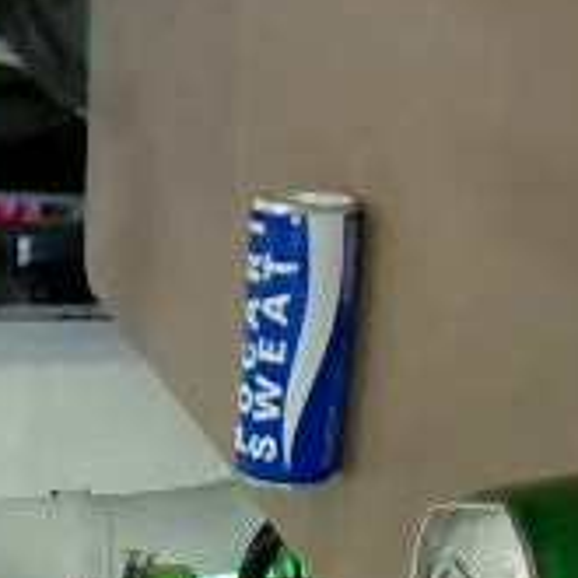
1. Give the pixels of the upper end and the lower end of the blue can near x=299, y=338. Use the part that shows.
x=306, y=192 and x=287, y=484
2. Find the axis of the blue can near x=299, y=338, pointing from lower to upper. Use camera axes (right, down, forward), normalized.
[0.05, -0.99, -0.14]
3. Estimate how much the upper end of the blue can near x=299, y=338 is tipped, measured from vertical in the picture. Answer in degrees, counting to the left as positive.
-4
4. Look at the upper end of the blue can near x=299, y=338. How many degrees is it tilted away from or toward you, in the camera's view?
10 degrees toward
